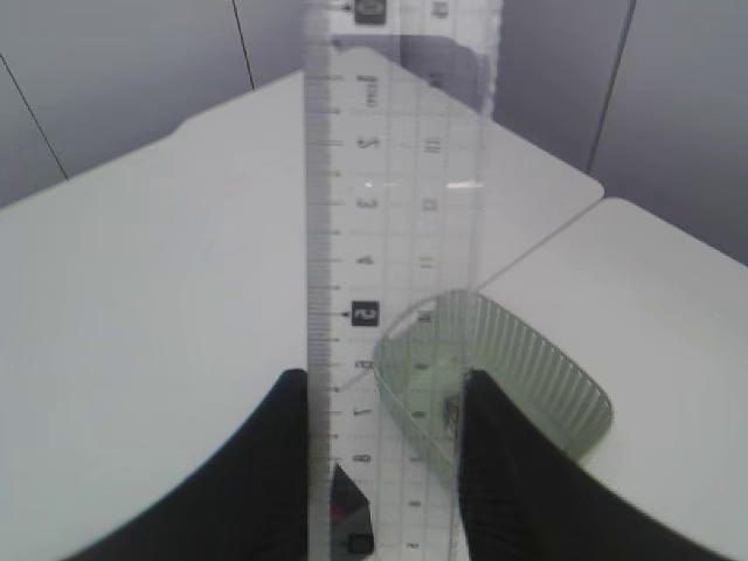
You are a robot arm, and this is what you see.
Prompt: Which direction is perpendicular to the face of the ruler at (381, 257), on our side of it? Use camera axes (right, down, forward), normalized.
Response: [-0.02, 0.26, -0.97]

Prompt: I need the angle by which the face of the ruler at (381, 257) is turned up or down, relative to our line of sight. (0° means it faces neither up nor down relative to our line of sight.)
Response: Down by 13 degrees

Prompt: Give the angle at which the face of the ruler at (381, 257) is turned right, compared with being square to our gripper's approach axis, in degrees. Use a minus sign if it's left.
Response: -1

